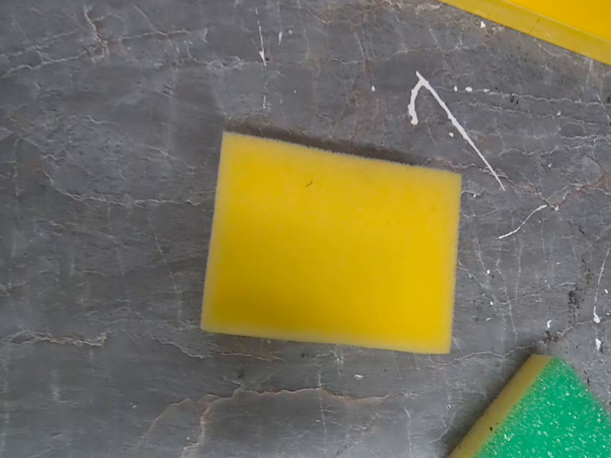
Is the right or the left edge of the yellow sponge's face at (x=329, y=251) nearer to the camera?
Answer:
left
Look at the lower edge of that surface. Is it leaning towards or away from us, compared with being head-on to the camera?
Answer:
towards
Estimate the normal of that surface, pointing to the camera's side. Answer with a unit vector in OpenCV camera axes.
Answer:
x=0.13, y=-0.26, z=-0.96
